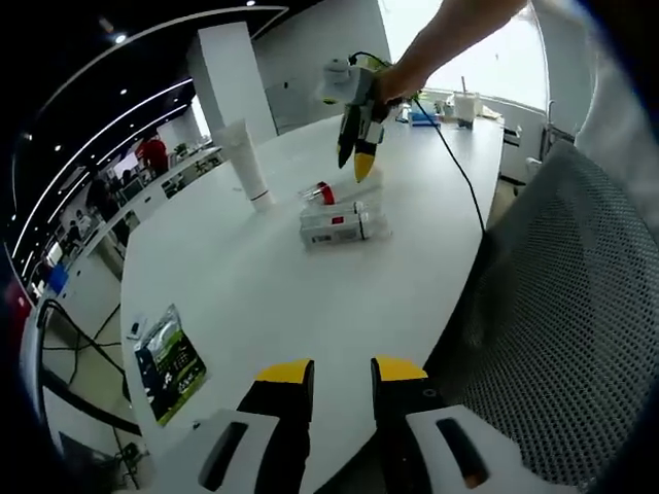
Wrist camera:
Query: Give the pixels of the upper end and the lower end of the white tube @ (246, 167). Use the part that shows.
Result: (229, 124) and (265, 209)
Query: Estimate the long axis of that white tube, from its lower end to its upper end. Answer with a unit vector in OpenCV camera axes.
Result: x=-0.24, y=-0.74, z=-0.63
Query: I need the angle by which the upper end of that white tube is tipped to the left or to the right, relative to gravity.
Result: 1 degree to the left
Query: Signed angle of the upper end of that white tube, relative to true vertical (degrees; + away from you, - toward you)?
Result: 1
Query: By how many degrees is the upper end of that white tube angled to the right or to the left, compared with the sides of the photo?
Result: 23 degrees to the left
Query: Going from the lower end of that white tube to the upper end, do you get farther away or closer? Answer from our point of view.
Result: Closer
